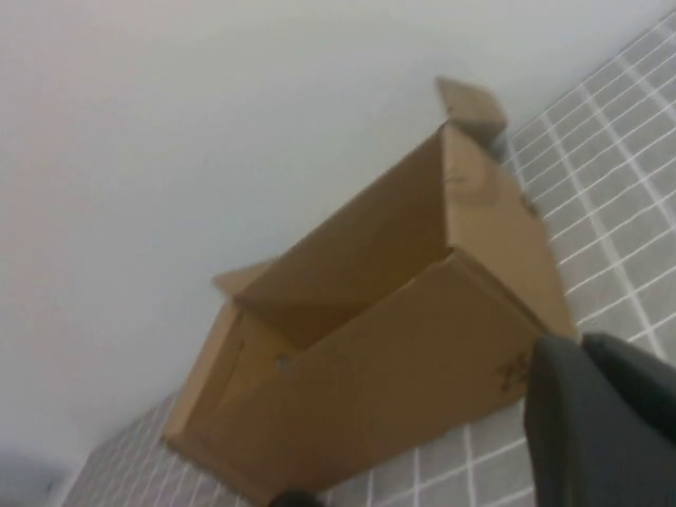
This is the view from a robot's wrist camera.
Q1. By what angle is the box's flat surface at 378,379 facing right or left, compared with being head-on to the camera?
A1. 3 degrees left

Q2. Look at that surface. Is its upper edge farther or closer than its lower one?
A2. Closer

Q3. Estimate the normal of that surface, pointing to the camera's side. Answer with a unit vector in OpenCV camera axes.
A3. [-0.08, 0.61, -0.79]

